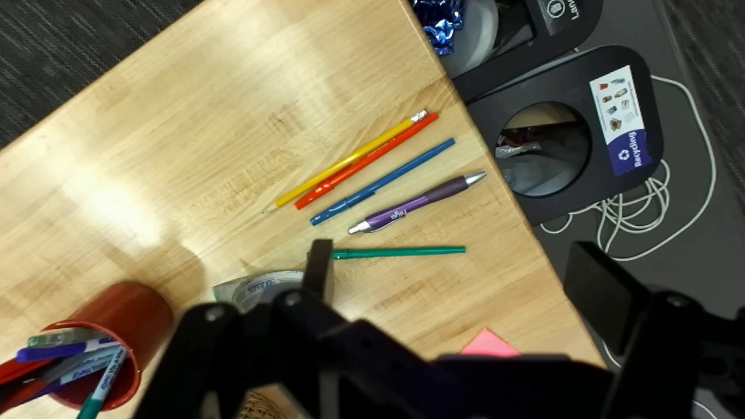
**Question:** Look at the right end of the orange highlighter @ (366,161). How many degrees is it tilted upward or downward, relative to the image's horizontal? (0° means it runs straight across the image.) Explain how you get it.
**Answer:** Ends: right (438,114); left (295,206)
Result: Upward by 33°.

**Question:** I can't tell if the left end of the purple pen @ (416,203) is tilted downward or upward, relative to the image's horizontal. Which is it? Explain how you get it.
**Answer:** Ends: left (349,234); right (485,171)
Result: Downward.

